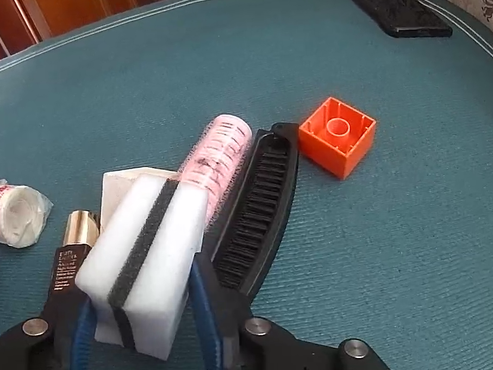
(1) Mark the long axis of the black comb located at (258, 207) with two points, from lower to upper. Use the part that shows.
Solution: (227, 293) and (283, 120)
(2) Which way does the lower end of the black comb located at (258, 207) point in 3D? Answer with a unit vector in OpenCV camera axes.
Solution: [-0.28, 0.78, -0.56]
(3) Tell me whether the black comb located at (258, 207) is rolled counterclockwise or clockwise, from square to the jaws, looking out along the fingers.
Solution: CW
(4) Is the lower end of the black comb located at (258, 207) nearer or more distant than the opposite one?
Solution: nearer
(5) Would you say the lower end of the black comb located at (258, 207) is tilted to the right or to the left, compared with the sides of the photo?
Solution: left
